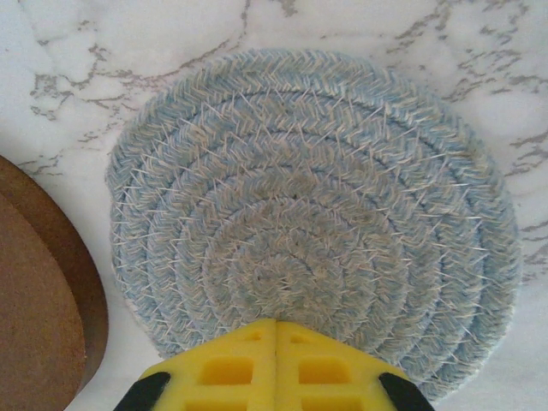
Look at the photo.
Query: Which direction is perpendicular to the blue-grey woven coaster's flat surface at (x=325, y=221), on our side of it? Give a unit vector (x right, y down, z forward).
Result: [-0.16, 0.31, -0.94]
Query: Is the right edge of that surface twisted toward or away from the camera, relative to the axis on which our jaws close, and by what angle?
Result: Toward the camera by 9 degrees.
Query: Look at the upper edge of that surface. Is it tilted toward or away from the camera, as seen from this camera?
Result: Toward the camera.
